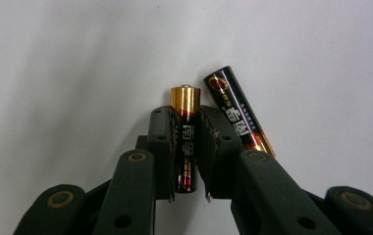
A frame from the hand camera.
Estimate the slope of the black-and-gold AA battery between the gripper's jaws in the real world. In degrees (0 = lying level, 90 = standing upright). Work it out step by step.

Ends: lower <185, 192>; upper <185, 85>
Axis, upper to lower (right, down, forward): x=0.00, y=1.00, z=0.08
Up: x=0.09, y=0.04, z=-1.00
Result: 3°.

